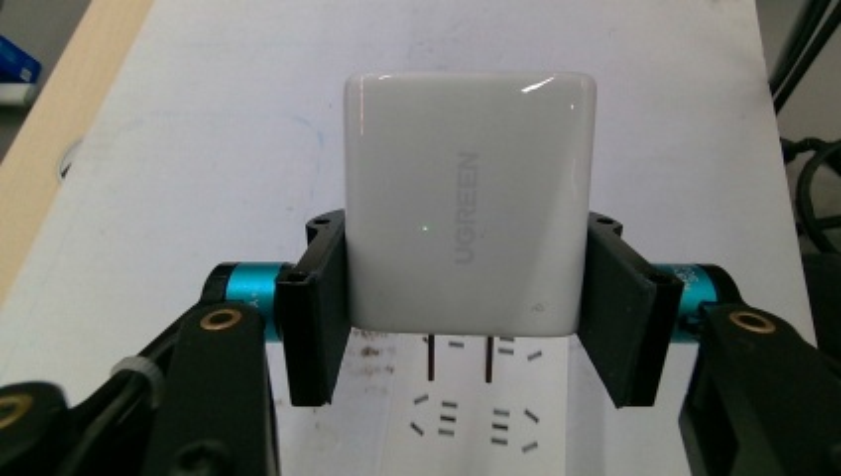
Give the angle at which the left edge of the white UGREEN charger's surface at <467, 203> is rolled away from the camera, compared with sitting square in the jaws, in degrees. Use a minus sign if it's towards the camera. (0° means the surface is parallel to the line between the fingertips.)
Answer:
4
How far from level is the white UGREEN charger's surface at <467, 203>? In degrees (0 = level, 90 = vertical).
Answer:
34°.
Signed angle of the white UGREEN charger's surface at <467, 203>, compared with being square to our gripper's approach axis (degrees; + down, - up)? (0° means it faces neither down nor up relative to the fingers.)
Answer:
-9
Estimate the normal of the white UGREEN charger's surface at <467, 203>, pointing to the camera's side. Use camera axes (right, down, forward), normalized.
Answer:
x=-0.07, y=0.17, z=-0.98
